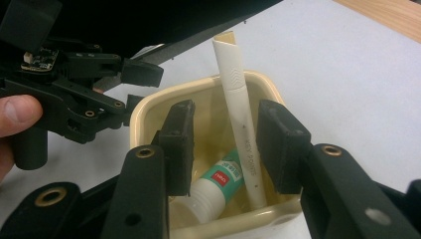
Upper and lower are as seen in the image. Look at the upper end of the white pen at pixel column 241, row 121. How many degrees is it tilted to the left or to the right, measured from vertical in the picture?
11 deg to the left
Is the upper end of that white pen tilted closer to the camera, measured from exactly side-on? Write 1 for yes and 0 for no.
1
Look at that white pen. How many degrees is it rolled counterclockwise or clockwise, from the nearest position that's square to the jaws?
13 deg counterclockwise
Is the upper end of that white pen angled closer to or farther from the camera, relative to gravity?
farther from the camera
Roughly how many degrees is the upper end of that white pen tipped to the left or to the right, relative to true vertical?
8 deg to the left
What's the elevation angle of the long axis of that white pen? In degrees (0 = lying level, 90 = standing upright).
57 deg
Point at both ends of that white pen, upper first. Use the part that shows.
column 225, row 37 and column 257, row 208
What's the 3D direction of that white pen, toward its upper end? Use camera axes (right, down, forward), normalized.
[-0.22, -0.89, -0.40]
